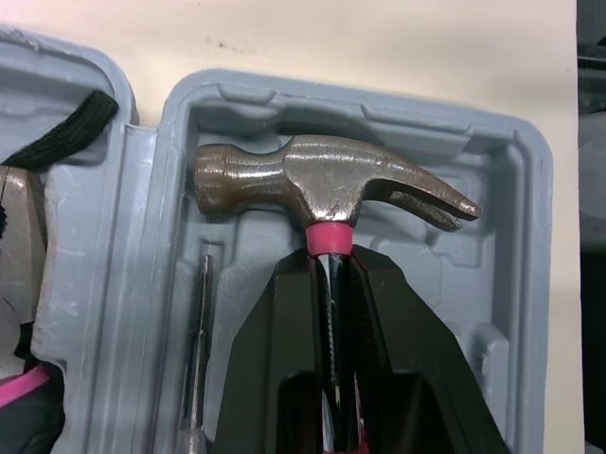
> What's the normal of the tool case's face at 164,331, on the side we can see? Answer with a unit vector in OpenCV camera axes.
(0.06, -0.07, -1.00)
